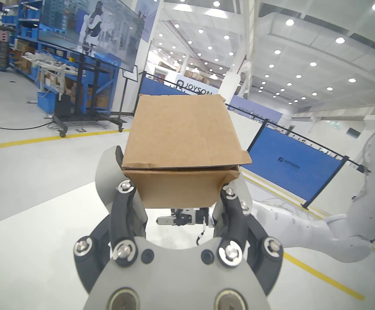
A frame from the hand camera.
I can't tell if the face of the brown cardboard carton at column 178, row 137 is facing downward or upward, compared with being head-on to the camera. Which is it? Up.
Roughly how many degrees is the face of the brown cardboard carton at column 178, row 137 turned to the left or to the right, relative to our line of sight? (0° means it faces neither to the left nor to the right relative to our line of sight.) Right by 3°.
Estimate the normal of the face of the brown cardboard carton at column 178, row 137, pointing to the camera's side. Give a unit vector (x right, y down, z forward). x=0.09, y=-0.58, z=-0.81
